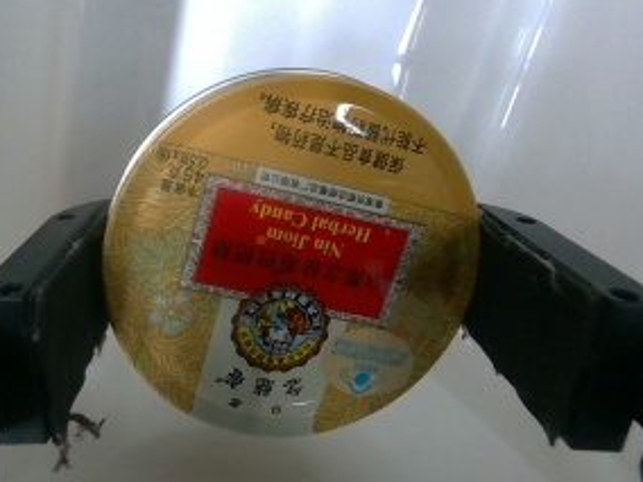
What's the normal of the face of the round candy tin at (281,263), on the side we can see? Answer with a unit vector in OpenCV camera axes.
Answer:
x=0.19, y=0.30, z=-0.94
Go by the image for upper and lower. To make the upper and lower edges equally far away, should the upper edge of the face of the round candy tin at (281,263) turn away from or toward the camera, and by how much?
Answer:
turn it away from the camera by 20 degrees
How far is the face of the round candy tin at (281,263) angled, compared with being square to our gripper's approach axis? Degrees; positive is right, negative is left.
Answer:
1
